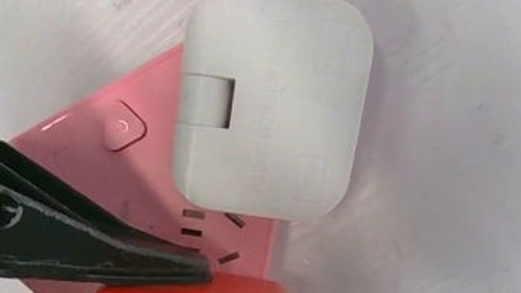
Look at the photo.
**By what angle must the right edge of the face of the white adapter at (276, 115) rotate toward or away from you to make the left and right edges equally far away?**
turn it 1 degree away from me

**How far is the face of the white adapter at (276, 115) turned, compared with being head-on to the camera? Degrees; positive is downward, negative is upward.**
-7

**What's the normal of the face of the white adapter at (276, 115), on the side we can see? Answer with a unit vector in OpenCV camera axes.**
[-0.03, -0.08, -1.00]

